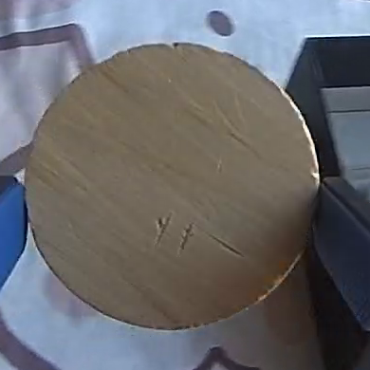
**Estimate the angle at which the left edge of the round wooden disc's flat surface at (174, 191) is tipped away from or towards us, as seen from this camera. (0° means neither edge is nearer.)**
Away from us by 3°

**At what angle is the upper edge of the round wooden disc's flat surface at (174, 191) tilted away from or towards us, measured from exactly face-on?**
Away from us by 6°

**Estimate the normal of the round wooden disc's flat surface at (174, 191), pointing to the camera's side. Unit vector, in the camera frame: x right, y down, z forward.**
(-0.03, -0.11, -0.99)

